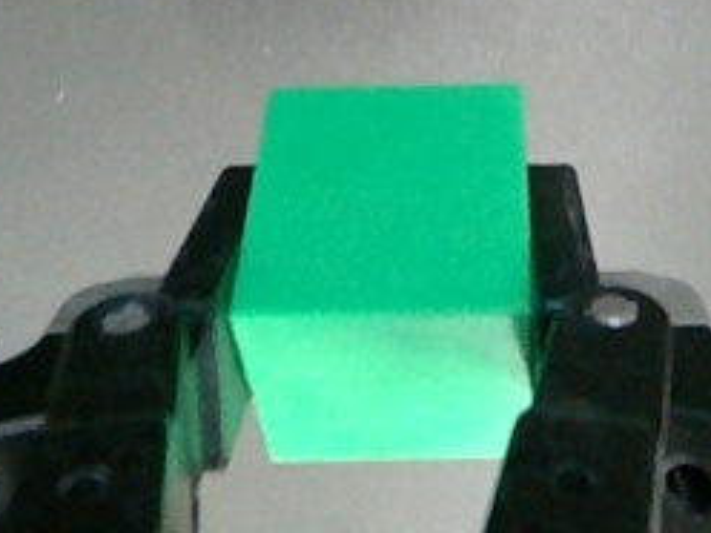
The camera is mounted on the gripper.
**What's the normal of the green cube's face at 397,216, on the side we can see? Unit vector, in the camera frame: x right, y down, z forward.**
(-0.08, -0.58, -0.81)

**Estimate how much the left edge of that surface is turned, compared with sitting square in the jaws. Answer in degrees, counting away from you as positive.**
0

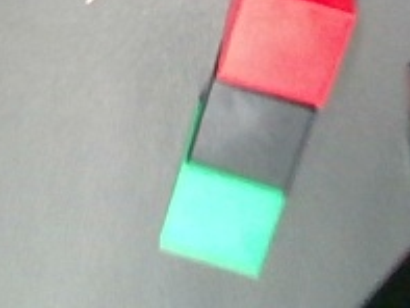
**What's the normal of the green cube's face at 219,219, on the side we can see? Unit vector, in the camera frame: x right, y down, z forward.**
(-0.08, 0.51, -0.86)

